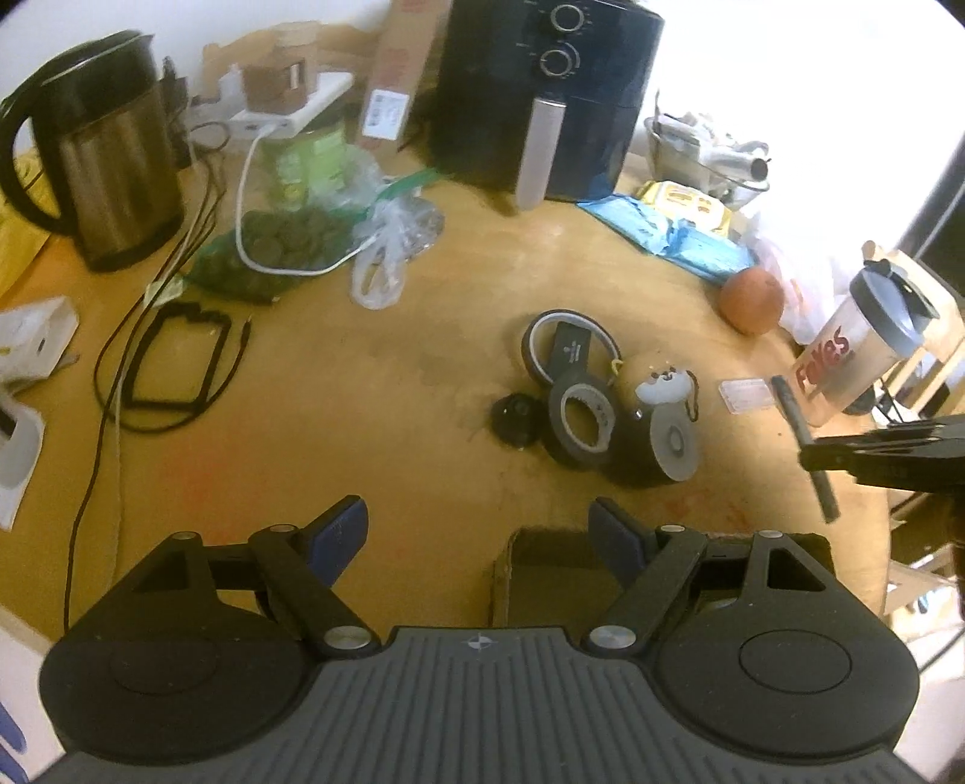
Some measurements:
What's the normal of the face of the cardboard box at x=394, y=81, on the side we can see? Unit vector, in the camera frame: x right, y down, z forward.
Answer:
[0.09, 0.80, -0.60]
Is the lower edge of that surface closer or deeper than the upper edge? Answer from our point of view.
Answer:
deeper
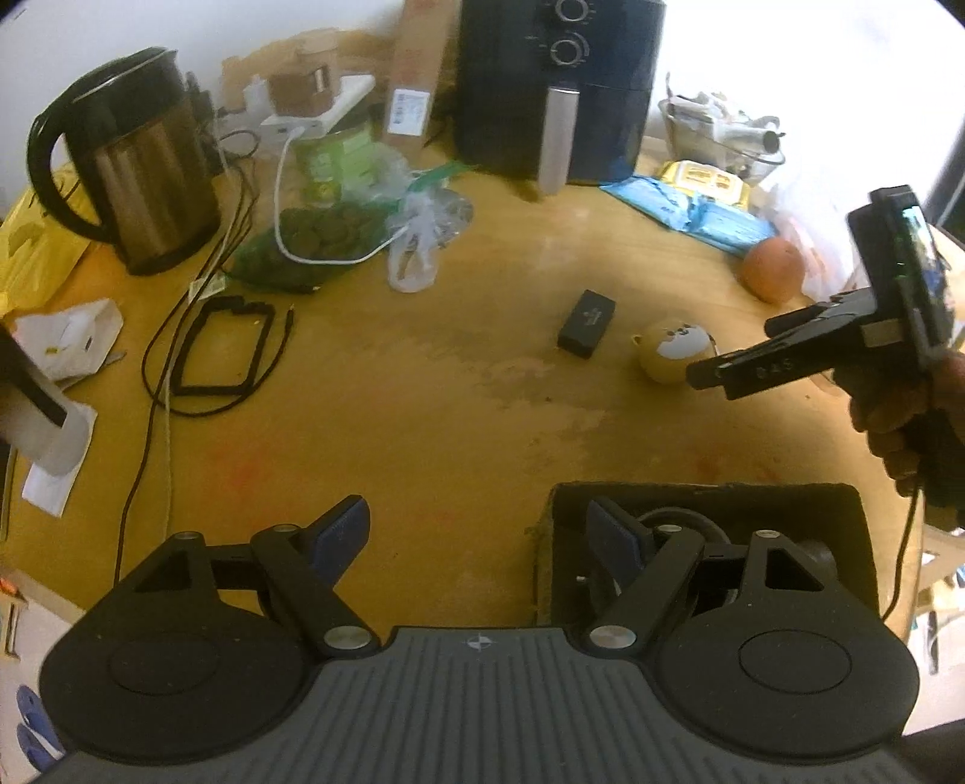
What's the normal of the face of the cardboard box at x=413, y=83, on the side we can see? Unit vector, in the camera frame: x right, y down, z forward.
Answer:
[0.08, 0.79, -0.60]
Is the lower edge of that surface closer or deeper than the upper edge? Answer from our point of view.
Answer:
deeper
